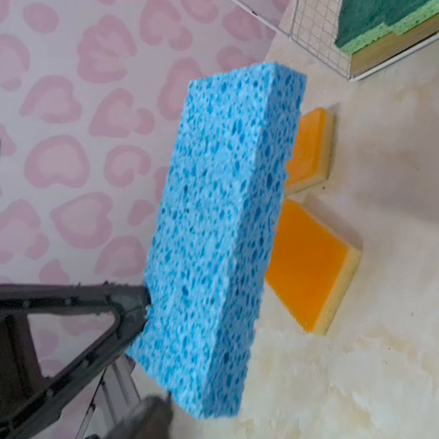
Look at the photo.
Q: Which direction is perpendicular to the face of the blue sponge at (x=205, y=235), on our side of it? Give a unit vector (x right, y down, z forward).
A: (-0.84, -0.17, -0.51)
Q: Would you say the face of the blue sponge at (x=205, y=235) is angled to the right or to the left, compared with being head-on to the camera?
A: Left
